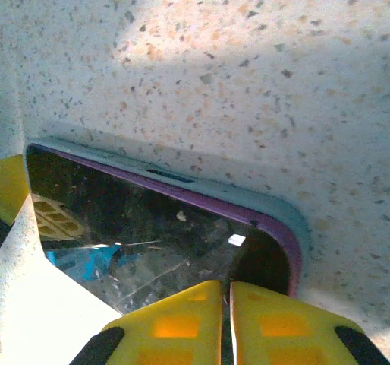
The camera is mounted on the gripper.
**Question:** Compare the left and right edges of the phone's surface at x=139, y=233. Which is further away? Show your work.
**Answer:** Normal (right, down, forward): (-0.62, 0.26, -0.74)
Result: The left edge.

